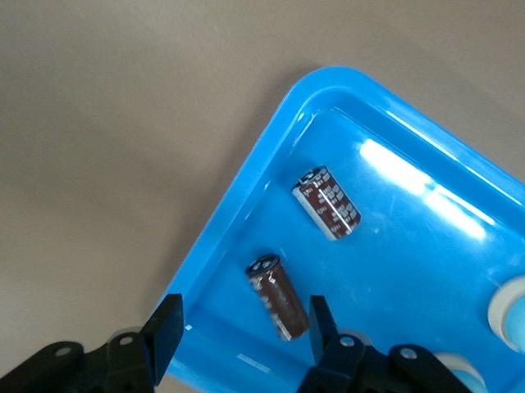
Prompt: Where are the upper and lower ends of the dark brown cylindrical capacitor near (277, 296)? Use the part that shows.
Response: (257, 259) and (299, 336)

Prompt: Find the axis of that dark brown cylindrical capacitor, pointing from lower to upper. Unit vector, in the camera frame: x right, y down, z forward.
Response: x=-0.45, y=-0.88, z=-0.19

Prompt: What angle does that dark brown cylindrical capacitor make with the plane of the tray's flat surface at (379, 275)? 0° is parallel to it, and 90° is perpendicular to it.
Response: 1 deg

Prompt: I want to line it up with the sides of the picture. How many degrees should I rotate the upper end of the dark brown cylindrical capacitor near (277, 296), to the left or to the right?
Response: turn it 28 deg right

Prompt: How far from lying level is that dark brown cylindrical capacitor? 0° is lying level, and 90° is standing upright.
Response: 0 deg

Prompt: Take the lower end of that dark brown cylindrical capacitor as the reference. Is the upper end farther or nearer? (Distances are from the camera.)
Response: nearer

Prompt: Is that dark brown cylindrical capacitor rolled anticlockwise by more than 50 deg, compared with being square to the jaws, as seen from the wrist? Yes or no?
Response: no

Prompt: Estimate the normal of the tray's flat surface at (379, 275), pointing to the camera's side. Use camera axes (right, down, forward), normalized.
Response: x=-0.02, y=0.24, z=-0.97

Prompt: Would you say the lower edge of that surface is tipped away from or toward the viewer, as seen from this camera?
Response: away

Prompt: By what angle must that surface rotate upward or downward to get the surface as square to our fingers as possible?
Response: turn it 9 deg up

